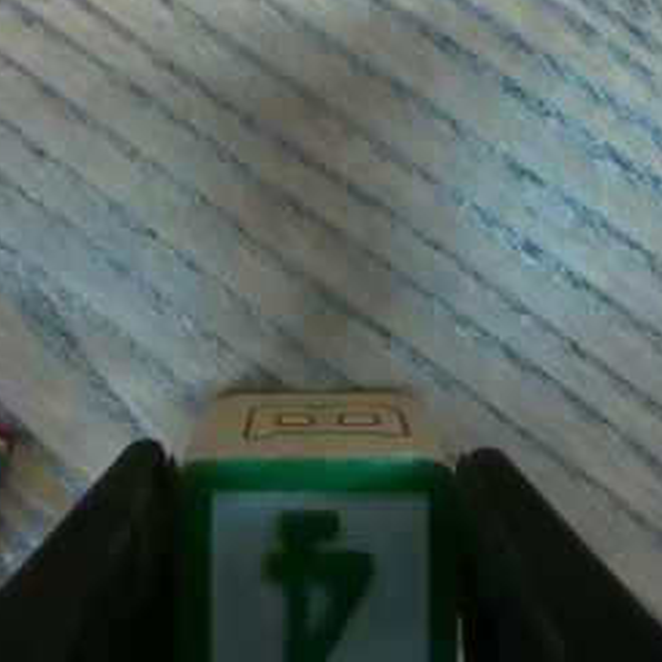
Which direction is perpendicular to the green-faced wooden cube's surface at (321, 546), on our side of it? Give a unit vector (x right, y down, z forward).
[0.01, 0.07, -1.00]
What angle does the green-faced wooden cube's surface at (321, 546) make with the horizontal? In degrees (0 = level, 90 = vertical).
4°
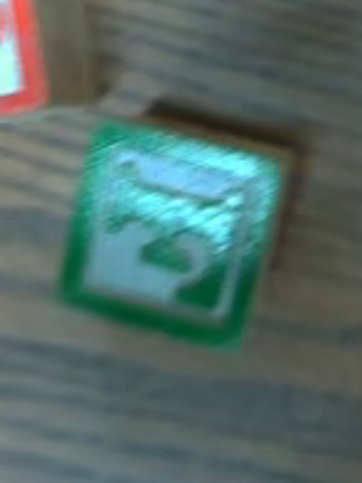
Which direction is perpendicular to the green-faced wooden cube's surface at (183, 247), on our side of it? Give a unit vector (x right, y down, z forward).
[-0.18, 0.14, -0.97]
